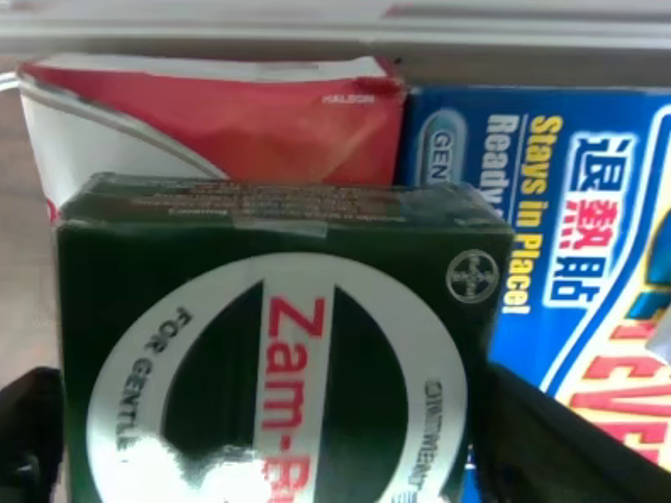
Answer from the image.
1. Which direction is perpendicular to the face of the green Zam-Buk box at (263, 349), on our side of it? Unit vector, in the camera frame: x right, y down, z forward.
x=0.22, y=0.30, z=-0.93
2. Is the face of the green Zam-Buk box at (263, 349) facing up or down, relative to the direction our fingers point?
Up
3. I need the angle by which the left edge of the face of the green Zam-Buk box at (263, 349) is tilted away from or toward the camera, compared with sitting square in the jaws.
Toward by 5°
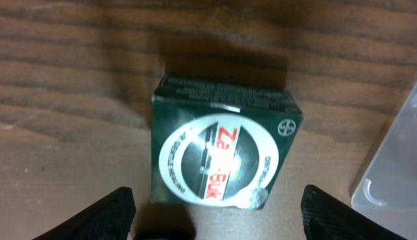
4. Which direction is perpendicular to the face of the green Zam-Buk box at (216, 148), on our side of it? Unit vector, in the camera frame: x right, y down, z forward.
x=0.02, y=0.46, z=-0.89
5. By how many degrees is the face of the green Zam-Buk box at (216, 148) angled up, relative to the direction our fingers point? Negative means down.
-1
